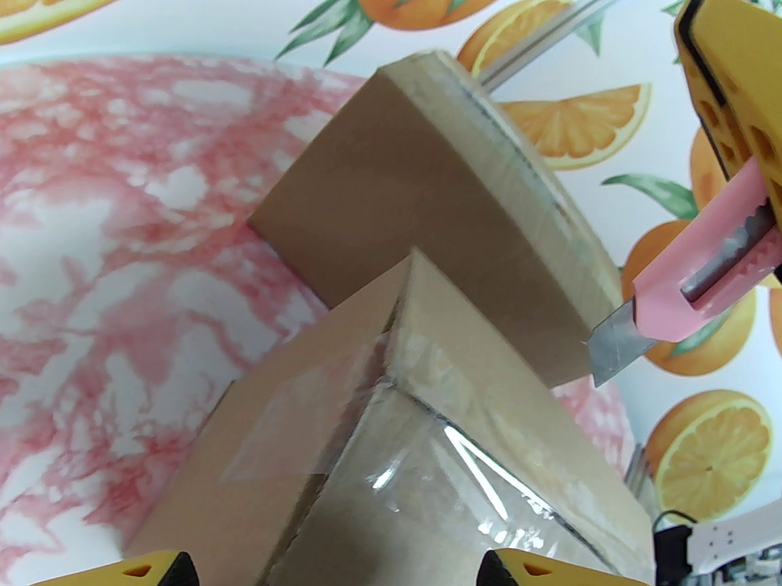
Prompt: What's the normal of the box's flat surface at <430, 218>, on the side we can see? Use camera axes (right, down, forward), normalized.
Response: [-0.41, 0.53, -0.74]

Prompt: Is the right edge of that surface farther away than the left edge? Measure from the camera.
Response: No.

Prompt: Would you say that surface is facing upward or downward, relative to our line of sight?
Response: Downward.

